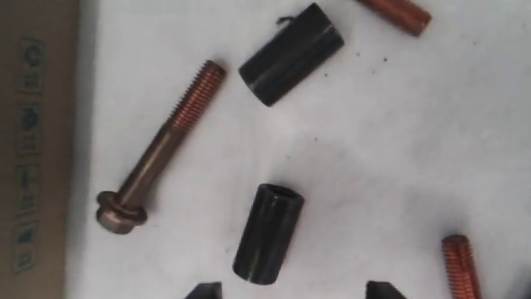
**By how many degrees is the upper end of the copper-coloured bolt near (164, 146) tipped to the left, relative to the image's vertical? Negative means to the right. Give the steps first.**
Ends: upper (219, 65); lower (107, 229)
Result: -34

